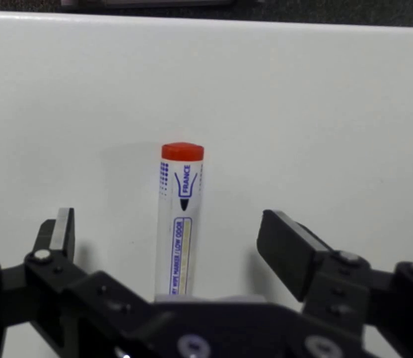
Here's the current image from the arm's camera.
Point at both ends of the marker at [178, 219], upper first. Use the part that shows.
[182, 142] and [174, 300]
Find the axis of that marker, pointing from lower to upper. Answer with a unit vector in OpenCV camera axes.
[0.06, -0.96, -0.29]
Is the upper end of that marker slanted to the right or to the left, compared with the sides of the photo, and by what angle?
3 deg right
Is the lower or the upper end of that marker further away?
lower
